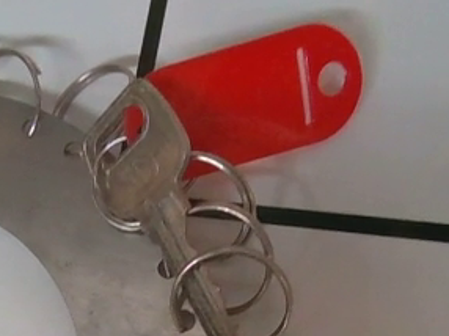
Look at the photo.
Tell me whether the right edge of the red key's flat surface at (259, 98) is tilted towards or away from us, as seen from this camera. away from us
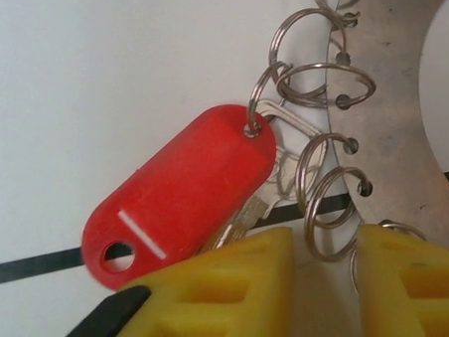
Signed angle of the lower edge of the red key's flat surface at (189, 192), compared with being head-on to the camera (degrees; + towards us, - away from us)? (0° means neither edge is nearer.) 0
